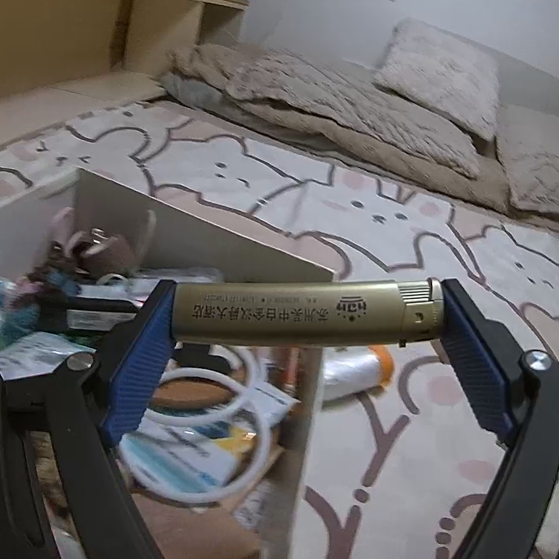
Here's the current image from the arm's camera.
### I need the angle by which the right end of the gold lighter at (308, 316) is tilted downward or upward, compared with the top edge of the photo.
0 degrees

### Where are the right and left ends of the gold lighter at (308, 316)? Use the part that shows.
(443, 309) and (172, 311)

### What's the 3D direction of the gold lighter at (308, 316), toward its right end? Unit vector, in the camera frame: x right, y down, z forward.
(0.99, 0.00, -0.11)

